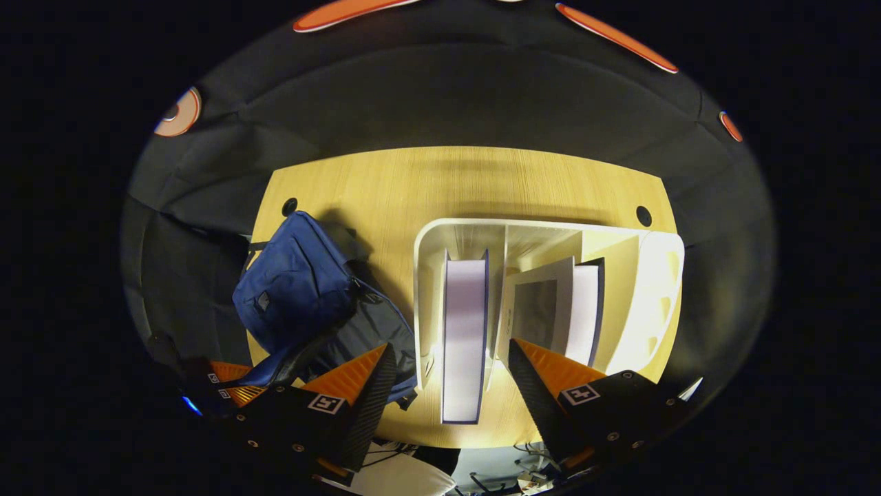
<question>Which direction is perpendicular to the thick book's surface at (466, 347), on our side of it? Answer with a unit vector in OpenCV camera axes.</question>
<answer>(-0.09, -0.18, -0.98)</answer>
